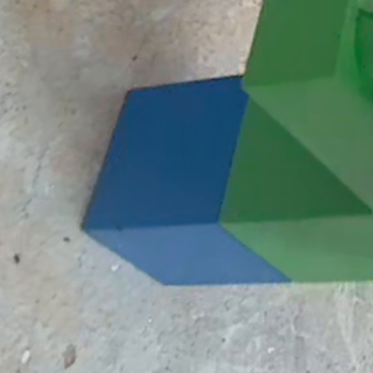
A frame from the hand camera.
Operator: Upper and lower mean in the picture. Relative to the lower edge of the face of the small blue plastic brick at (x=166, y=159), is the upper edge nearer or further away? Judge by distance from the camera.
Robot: Further away.
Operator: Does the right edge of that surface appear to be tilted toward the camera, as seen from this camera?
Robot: Yep.
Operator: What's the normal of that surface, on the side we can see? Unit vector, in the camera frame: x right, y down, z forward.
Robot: (-0.54, -0.40, -0.74)
